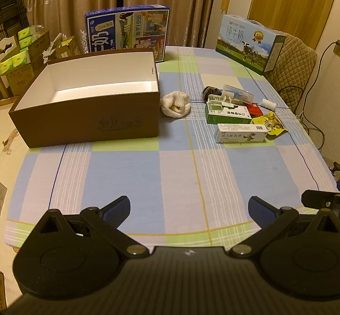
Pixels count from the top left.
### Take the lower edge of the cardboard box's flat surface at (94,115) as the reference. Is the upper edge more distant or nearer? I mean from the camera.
nearer

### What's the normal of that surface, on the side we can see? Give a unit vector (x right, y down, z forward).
(0.14, 0.81, -0.57)

